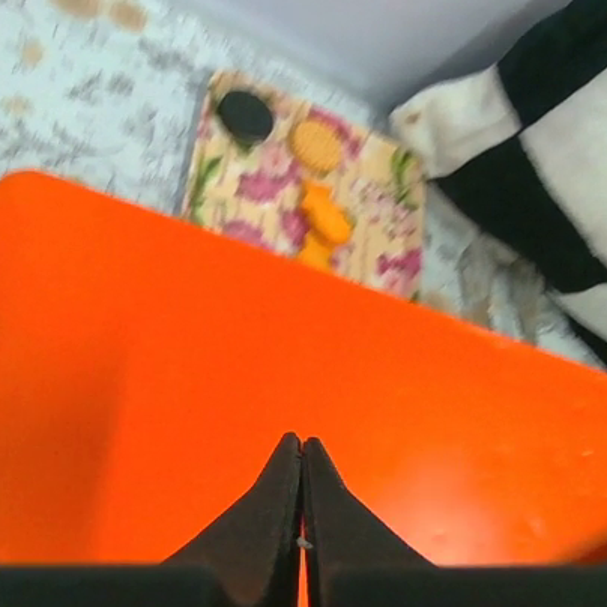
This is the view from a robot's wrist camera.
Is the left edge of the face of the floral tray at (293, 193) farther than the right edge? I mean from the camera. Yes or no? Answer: no
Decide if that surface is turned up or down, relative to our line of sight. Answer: up
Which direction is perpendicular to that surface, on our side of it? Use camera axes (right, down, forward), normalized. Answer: (0.46, -0.33, -0.82)
